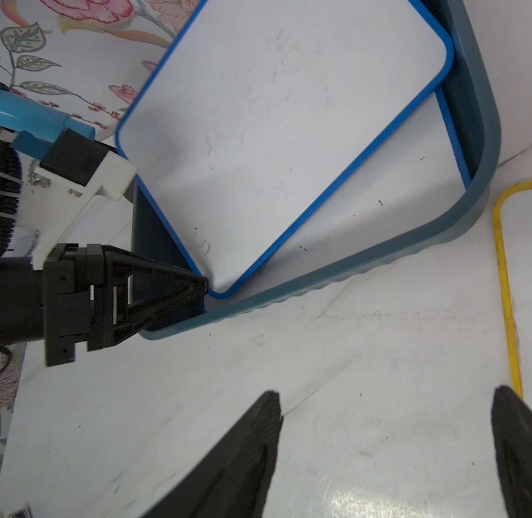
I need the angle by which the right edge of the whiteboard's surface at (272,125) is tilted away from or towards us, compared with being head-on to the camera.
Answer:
towards us by 42°
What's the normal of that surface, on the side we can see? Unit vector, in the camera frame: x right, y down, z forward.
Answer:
[-0.68, 0.10, -0.73]
